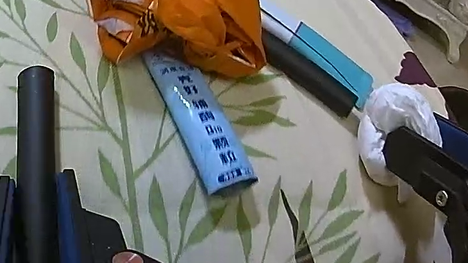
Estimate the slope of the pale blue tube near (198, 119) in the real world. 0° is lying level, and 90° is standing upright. 7 degrees
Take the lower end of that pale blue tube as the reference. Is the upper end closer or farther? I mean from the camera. farther
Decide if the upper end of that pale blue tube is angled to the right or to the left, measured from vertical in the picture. left
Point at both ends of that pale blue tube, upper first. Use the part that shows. (156, 45) and (235, 193)
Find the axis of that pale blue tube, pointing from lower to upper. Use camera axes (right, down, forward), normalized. [-0.45, -0.74, 0.49]
